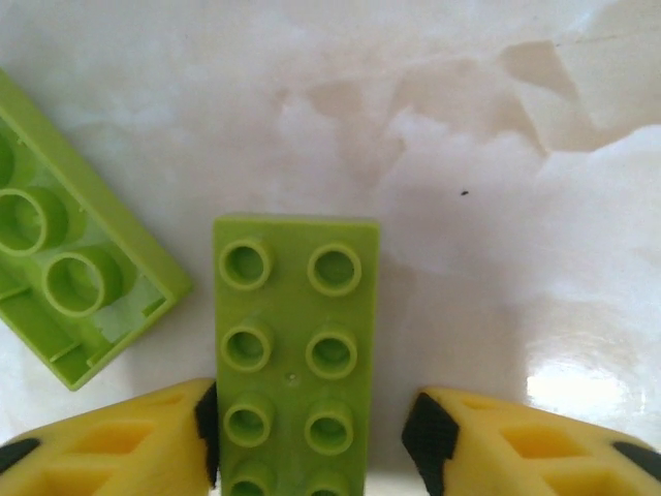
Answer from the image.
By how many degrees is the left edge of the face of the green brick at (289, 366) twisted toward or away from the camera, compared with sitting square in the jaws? Away by 4 deg
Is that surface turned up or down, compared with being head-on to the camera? Down
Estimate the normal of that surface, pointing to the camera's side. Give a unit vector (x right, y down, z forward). x=-0.05, y=0.20, z=-0.98
